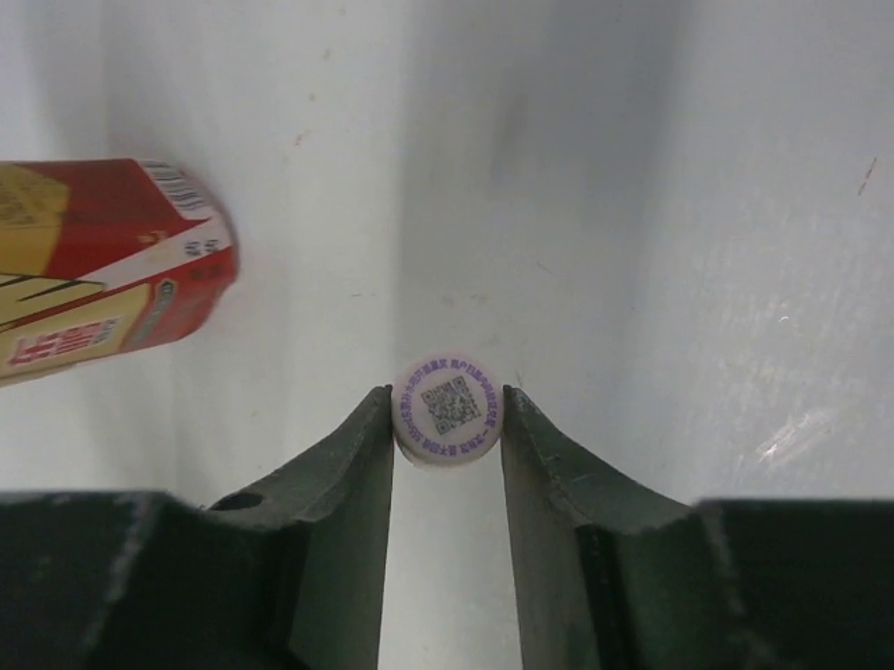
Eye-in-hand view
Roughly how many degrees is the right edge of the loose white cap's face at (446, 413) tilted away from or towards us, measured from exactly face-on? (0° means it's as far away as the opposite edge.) away from us by 3 degrees
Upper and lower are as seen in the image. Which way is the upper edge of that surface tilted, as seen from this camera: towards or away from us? away from us
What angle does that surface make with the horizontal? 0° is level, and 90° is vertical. 41 degrees
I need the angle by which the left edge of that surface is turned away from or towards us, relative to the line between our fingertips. towards us by 4 degrees
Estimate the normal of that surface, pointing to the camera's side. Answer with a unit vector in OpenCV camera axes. x=0.05, y=-0.31, z=-0.95
